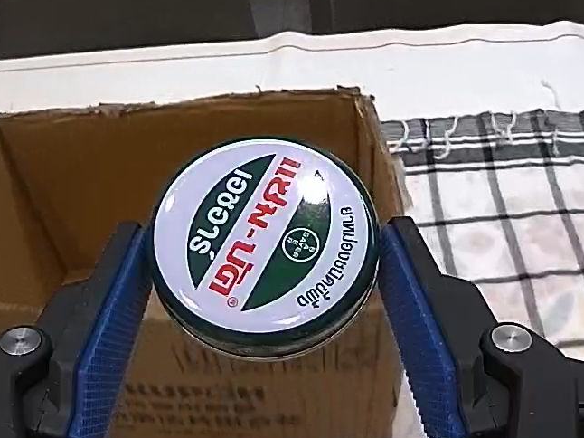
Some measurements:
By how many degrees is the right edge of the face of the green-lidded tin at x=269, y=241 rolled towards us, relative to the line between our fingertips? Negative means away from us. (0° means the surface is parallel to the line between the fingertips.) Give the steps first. Normal (right, down, forward): [-0.01, -0.44, -0.90]
Line between the fingertips: [1.00, 0.00, 0.06]
Result: 3
